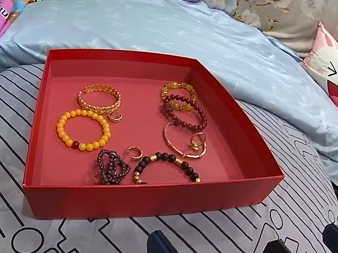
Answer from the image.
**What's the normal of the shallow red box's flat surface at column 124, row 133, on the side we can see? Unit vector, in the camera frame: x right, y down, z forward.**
(0.29, -0.75, -0.59)

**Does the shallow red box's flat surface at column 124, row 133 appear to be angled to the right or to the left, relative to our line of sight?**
right

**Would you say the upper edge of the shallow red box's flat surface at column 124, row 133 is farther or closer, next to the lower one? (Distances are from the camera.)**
farther

